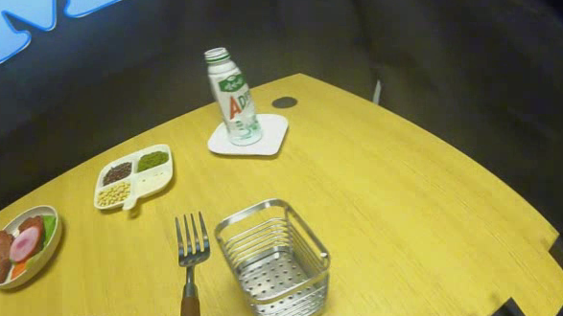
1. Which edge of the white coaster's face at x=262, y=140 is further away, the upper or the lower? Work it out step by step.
Normal (right, down, forward): [-0.16, -0.77, -0.61]
Result: upper
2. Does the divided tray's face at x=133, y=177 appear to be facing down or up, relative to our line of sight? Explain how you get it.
Normal (right, down, forward): [-0.15, -0.80, -0.57]
Result: up
